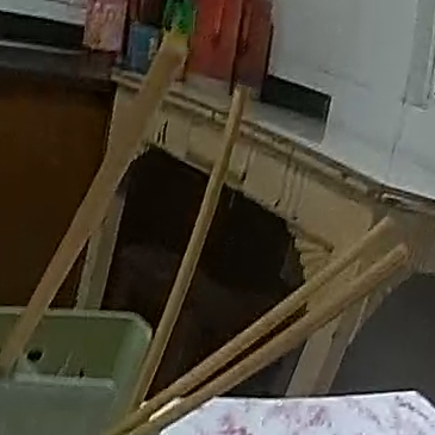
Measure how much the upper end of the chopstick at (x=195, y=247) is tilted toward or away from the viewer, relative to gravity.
23 degrees away

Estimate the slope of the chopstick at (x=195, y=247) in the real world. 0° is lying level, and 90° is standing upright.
67 degrees

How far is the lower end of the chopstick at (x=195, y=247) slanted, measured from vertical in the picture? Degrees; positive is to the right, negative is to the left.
-19

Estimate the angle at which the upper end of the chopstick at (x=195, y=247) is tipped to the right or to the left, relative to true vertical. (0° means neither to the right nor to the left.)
3 degrees right

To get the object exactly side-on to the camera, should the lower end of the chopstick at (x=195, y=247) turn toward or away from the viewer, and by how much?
Turn it 9 degrees away from the viewer

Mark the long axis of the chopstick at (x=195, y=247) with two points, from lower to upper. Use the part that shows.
(x=134, y=404) and (x=243, y=86)

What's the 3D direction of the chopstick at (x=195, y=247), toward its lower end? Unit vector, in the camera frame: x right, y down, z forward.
(-0.34, 0.92, -0.19)

